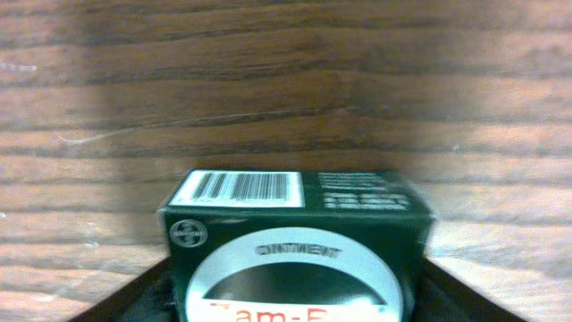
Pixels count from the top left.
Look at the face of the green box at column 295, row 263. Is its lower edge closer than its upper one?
No.
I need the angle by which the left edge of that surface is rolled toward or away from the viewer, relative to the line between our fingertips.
Toward by 1 degree.
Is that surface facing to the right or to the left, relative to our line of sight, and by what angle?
Right by 2 degrees.
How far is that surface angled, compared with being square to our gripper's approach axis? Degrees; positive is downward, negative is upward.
-9
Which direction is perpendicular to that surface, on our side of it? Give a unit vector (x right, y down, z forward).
[0.01, 0.29, -0.96]
